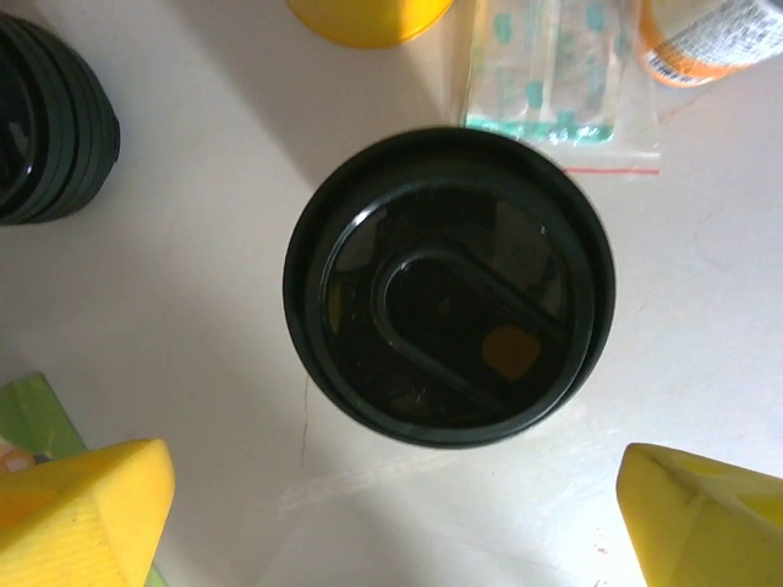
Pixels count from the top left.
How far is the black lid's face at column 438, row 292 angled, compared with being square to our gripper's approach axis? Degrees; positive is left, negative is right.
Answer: 4
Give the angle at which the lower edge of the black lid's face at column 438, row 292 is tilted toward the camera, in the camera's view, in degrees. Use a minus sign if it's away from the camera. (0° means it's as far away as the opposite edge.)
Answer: -12
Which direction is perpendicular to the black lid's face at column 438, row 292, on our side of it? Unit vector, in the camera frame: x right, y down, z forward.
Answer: (-0.07, 0.21, -0.97)
